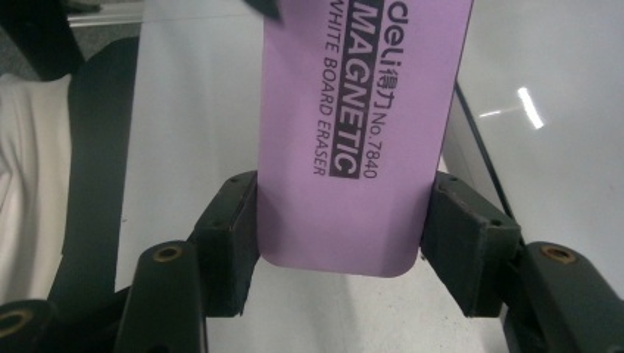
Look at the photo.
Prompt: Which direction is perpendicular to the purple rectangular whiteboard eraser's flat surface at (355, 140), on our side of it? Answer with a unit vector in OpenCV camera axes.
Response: x=-0.05, y=0.29, z=-0.96

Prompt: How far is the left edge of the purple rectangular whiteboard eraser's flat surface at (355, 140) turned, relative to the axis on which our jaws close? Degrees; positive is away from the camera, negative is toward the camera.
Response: 3

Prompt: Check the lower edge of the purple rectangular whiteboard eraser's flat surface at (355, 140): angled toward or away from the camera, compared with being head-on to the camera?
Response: Away from the camera.

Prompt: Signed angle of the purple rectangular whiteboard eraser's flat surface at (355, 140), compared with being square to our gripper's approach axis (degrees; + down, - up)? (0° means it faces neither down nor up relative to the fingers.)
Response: -1

